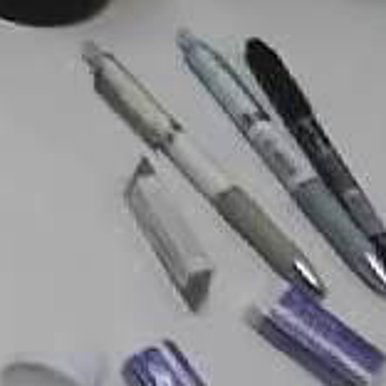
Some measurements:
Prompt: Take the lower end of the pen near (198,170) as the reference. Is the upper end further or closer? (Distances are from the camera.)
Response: further

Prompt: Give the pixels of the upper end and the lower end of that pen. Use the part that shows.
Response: (80,50) and (321,294)

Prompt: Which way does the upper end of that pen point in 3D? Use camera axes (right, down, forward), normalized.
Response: (-0.65, -0.68, 0.34)

